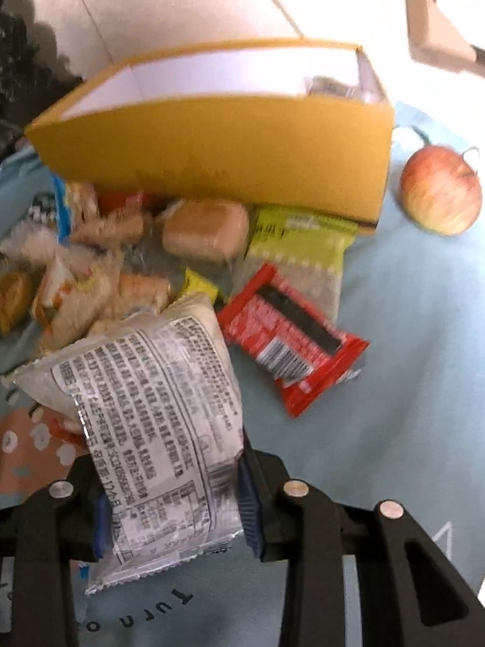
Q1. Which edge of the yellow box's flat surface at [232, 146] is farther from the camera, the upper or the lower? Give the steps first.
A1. Normal (right, down, forward): [-0.29, 0.85, -0.44]
Result: Lower.

